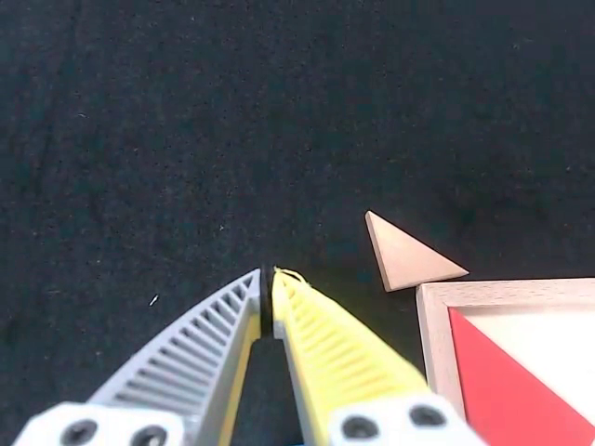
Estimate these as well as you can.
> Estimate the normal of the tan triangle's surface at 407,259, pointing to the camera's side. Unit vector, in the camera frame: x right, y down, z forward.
x=0.05, y=-0.30, z=-0.95
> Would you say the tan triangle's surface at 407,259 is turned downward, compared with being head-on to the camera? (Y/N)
N
